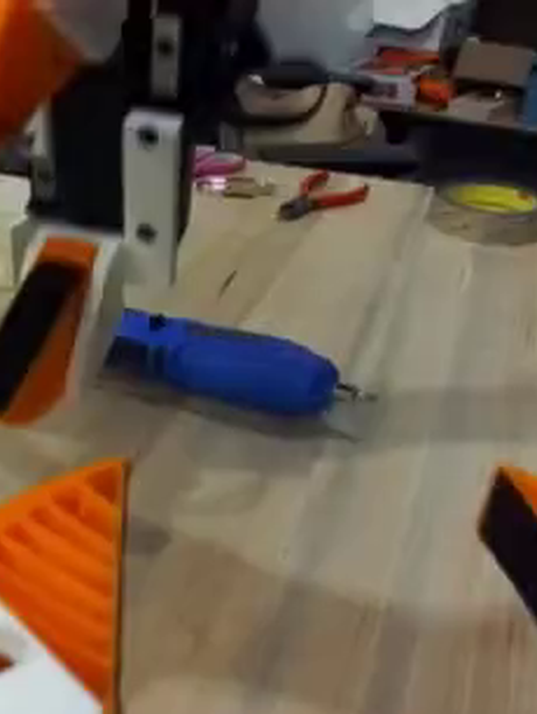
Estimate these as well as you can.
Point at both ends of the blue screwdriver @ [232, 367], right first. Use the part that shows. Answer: [356, 399] and [113, 337]
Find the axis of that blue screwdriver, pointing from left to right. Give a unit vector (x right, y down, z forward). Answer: x=0.94, y=0.24, z=-0.23
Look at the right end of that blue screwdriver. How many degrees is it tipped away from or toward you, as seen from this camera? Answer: 16° toward me
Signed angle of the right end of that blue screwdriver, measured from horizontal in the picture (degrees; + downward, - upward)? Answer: 14
